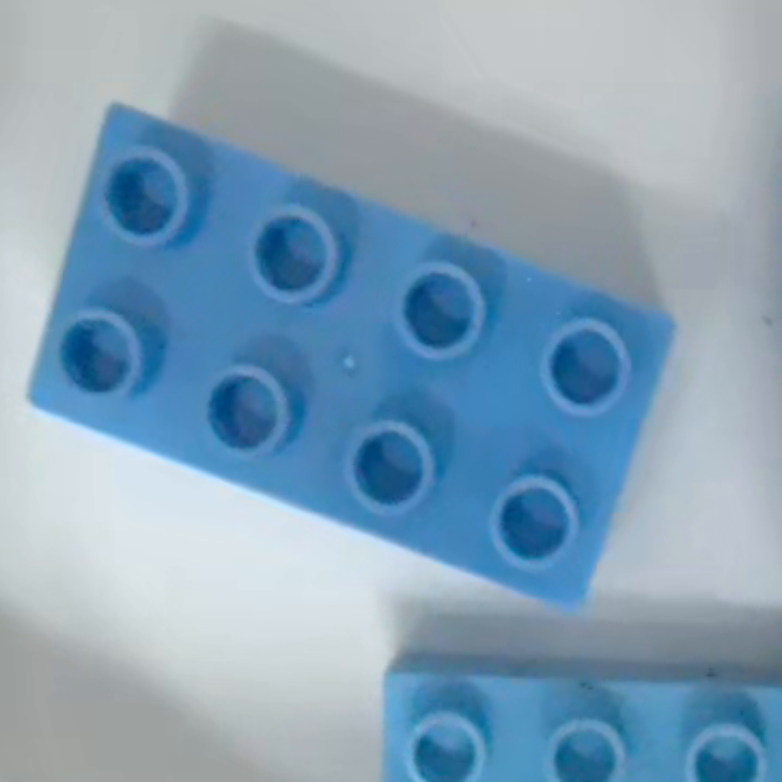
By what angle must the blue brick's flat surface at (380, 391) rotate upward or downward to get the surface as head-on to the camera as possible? turn it 2° upward
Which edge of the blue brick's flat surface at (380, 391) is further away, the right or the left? the left edge
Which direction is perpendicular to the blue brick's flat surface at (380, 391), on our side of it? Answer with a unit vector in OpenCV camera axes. [-0.16, 0.04, -0.99]
